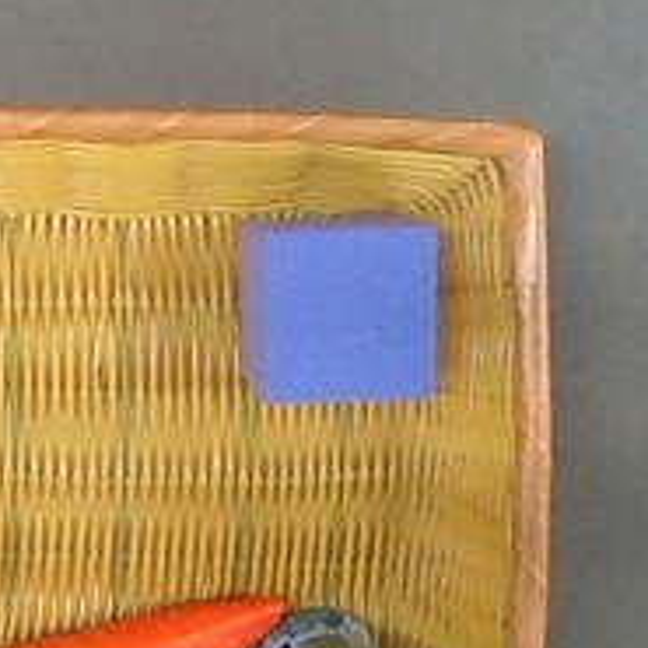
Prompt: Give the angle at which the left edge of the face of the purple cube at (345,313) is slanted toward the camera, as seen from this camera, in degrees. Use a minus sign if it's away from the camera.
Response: 11

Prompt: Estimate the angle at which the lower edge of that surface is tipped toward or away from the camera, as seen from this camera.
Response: away from the camera by 6 degrees

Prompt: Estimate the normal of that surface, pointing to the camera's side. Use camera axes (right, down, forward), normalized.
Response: x=0.17, y=0.12, z=-0.98

